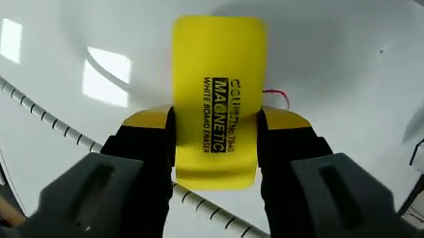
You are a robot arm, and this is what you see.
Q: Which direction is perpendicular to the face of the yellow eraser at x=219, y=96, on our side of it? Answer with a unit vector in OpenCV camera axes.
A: (0.06, 0.35, -0.94)
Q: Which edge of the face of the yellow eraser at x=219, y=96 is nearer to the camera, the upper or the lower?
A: the upper edge
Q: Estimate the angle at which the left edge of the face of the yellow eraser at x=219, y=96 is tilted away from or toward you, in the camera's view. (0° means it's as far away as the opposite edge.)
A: 5 degrees toward me
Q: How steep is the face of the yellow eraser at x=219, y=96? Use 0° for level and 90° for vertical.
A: 2 degrees
